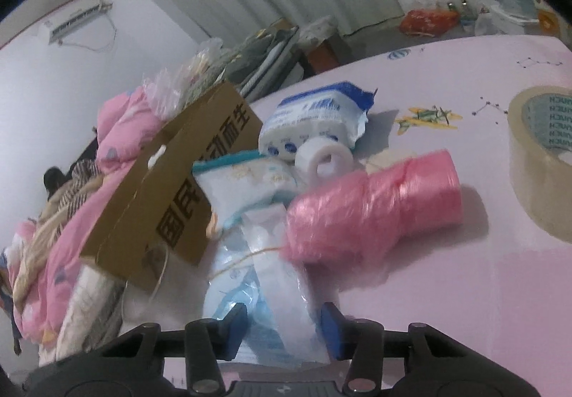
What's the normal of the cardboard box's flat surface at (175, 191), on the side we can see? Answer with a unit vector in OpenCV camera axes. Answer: (0.79, -0.11, -0.60)
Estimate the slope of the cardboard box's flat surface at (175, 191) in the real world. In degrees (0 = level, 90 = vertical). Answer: 88 deg
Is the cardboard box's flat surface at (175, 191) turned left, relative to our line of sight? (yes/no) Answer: No
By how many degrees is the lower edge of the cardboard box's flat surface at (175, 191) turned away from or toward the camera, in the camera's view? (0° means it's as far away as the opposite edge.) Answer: 10 deg toward
